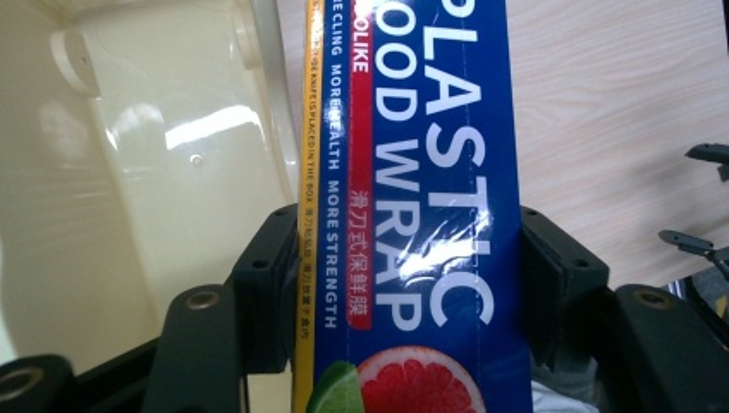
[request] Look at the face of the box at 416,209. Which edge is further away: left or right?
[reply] the right edge
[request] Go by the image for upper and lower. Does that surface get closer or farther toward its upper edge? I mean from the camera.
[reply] farther
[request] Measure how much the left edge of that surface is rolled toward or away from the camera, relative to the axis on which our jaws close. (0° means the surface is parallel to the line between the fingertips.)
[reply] toward the camera by 4°
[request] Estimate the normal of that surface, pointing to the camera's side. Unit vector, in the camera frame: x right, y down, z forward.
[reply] (0.07, -0.21, -0.97)
